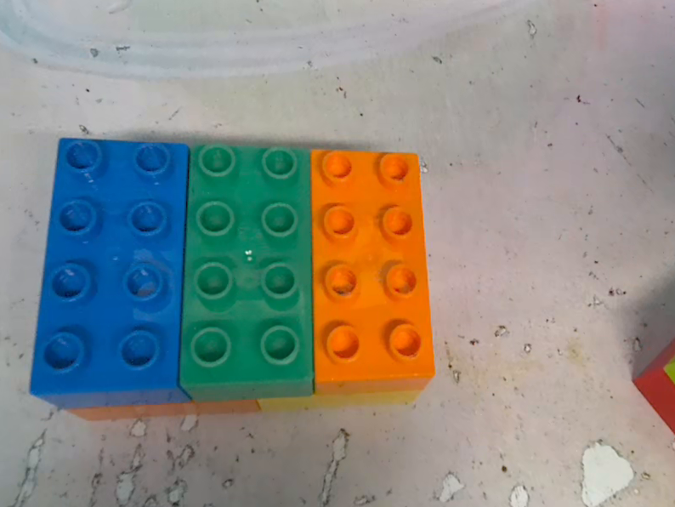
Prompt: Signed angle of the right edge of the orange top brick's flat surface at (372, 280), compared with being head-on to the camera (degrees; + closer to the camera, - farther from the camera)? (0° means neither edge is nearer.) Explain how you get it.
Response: Normal (right, down, forward): (0.00, -0.37, -0.93)
Result: -3

